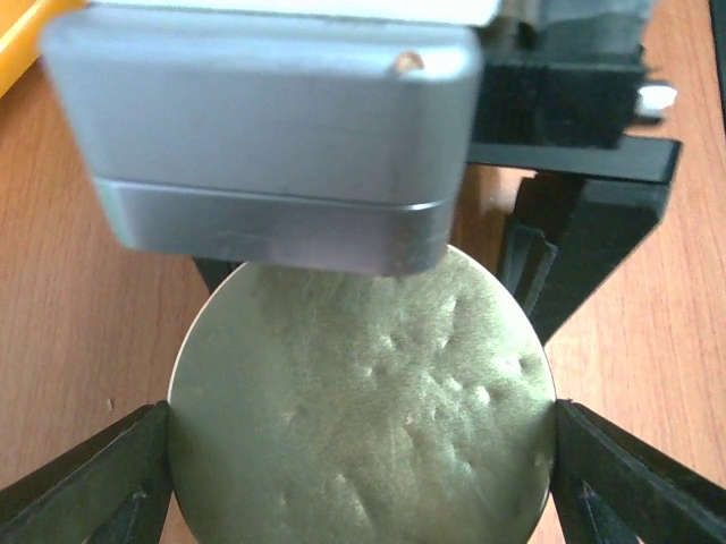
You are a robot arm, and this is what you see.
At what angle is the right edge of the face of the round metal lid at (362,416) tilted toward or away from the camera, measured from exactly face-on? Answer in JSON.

{"direction": "toward", "degrees": 2}

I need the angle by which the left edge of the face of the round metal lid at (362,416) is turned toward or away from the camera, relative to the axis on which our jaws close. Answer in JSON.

{"direction": "away", "degrees": 2}

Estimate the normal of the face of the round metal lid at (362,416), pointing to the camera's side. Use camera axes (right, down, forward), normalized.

(-0.04, -0.21, -0.98)

